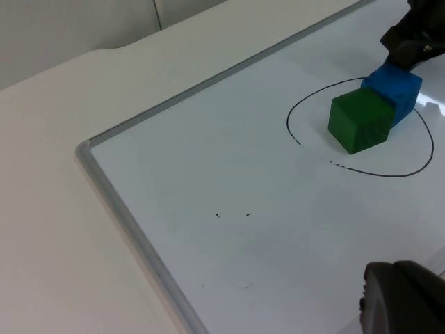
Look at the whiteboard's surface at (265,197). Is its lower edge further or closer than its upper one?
closer

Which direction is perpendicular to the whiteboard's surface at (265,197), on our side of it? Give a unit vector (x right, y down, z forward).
[-0.12, -0.66, -0.74]

